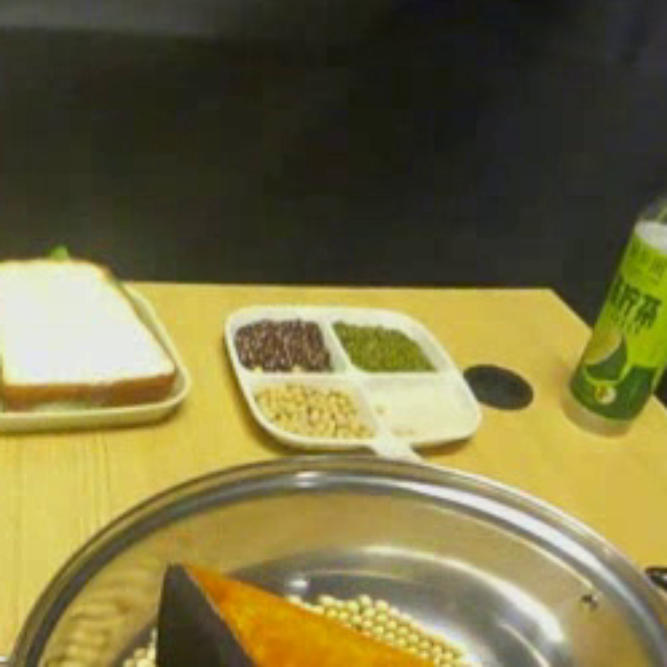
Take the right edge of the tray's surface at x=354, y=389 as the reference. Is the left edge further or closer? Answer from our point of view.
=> closer
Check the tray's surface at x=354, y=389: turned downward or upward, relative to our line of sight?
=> up
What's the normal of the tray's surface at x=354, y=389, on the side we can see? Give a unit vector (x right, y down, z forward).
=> [0.20, -0.83, -0.53]
